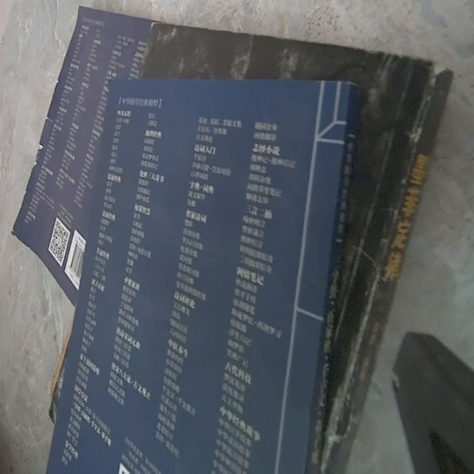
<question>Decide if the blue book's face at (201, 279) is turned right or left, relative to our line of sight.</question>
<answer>left</answer>
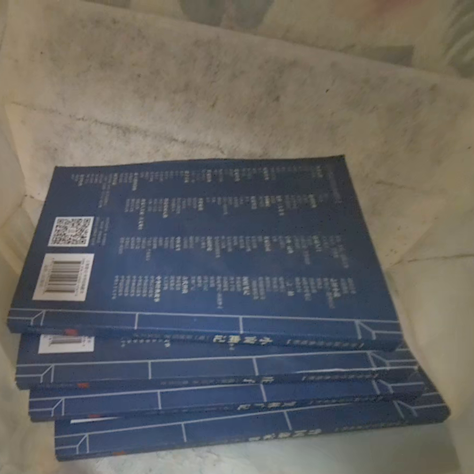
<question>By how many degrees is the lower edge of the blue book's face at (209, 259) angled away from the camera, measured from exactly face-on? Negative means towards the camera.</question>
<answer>-40</answer>
